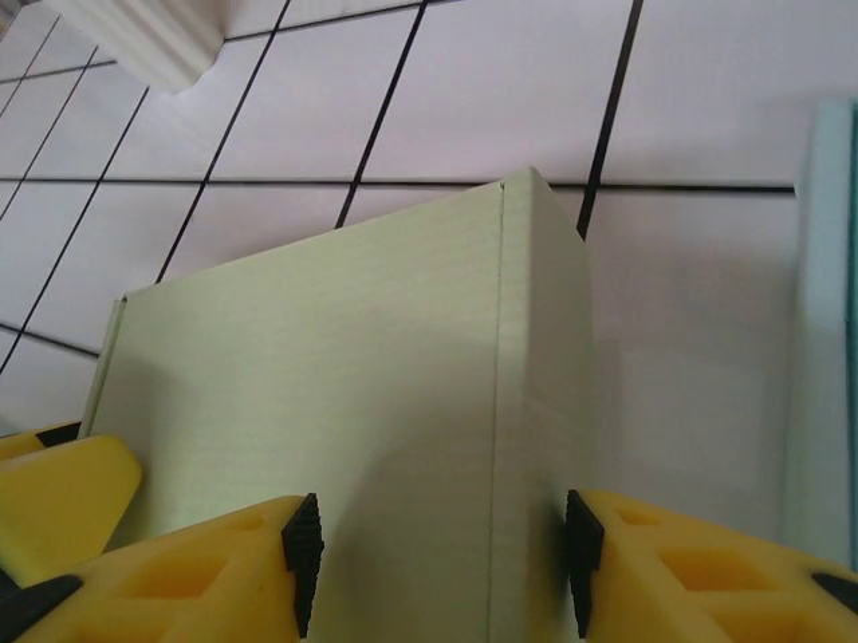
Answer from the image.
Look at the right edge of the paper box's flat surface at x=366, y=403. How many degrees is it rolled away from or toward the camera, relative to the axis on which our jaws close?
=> 31° toward
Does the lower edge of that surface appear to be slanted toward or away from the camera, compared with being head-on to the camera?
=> Toward
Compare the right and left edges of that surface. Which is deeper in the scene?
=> Left
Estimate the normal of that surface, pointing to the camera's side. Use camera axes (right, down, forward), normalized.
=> [-0.54, -0.31, -0.78]
